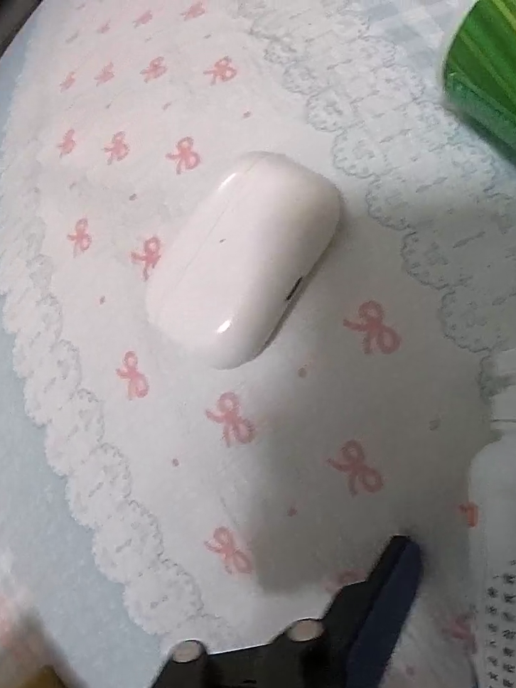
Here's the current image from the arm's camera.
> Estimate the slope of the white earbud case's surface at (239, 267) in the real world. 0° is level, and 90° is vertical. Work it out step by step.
Normal (right, down, forward): [-0.37, -0.16, -0.91]
Up: [-0.37, -0.16, -0.91]
Result: 0 deg
